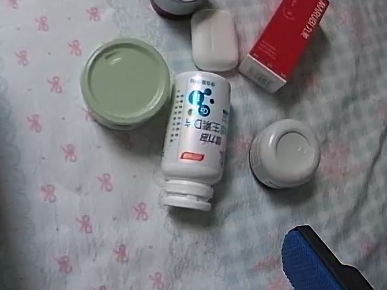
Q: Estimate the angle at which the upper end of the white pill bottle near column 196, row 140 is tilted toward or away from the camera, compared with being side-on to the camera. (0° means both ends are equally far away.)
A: 8° away from the camera.
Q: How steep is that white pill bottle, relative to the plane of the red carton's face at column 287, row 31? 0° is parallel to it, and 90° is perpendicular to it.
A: 1°.
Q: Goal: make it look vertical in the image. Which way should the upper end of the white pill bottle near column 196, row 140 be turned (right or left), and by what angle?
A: Turn it 9° left.
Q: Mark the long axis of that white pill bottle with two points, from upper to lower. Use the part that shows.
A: column 206, row 70 and column 184, row 209
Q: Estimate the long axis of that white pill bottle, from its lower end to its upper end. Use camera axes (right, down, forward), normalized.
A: [0.16, -0.98, 0.12]
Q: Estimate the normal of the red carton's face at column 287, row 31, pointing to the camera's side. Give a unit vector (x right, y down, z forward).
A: [0.12, -0.11, -0.99]
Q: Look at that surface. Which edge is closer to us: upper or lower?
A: The lower edge.
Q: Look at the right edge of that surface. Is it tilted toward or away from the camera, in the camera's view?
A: Away from the camera.
